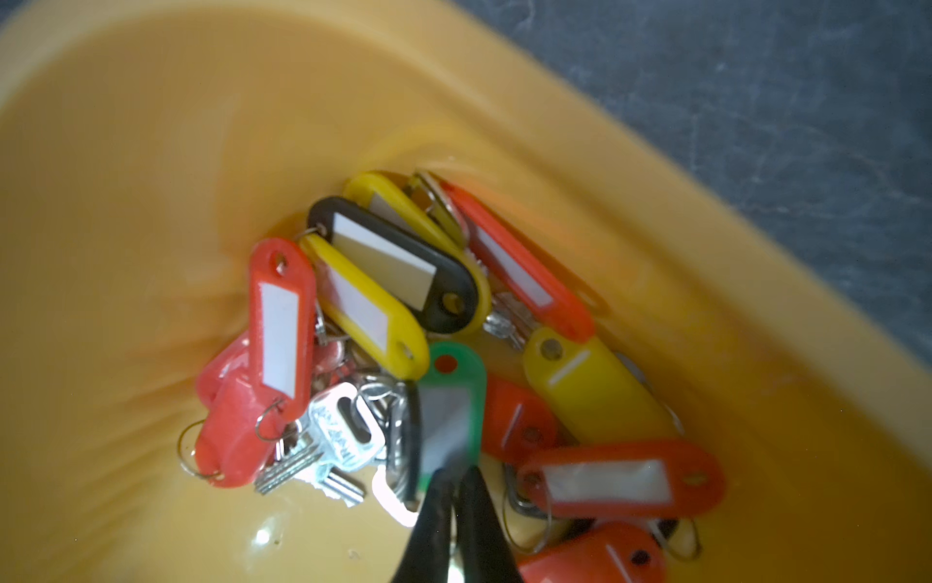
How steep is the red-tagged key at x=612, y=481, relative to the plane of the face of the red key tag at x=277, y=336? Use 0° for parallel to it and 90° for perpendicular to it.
9°.
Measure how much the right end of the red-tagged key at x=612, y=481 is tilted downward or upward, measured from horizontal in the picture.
0°.
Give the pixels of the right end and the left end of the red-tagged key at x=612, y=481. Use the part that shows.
x=726, y=482 and x=518, y=481
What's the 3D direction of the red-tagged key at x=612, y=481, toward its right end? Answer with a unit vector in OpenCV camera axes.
(0.92, -0.19, -0.34)
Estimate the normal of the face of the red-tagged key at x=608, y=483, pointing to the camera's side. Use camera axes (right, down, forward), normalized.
(-0.32, 0.21, -0.93)
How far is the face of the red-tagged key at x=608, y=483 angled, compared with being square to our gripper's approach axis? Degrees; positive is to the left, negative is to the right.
20
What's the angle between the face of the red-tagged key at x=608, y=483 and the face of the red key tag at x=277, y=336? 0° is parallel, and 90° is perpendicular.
13°.
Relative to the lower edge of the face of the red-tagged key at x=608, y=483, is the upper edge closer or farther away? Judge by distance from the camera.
Closer.
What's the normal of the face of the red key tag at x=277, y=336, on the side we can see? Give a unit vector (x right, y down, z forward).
(-0.11, 0.32, -0.94)
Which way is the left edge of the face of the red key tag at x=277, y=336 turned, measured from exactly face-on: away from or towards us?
Away.
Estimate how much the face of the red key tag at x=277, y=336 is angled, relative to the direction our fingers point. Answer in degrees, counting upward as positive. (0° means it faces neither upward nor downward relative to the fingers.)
8
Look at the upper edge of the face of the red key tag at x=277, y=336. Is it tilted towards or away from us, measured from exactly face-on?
Towards.
